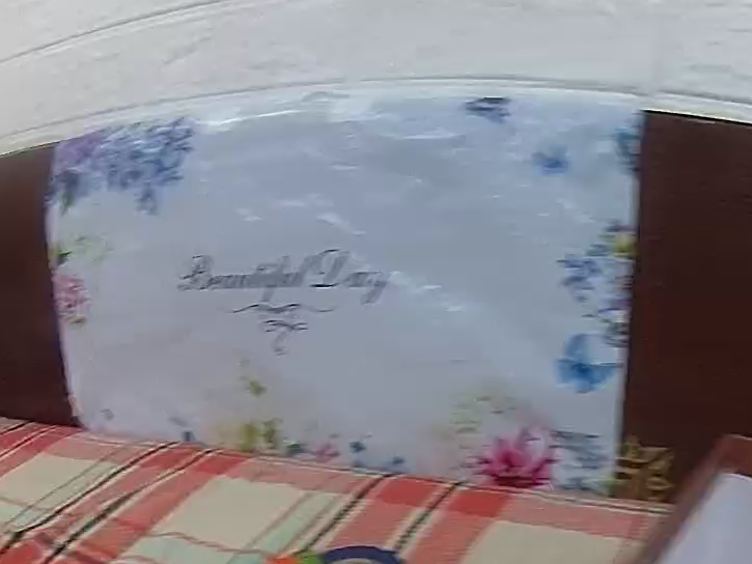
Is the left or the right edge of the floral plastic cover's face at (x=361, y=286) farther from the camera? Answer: left
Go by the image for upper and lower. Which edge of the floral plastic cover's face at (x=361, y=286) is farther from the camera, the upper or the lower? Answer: lower
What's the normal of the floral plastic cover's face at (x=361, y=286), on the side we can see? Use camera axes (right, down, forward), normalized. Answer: x=-0.44, y=0.14, z=-0.89
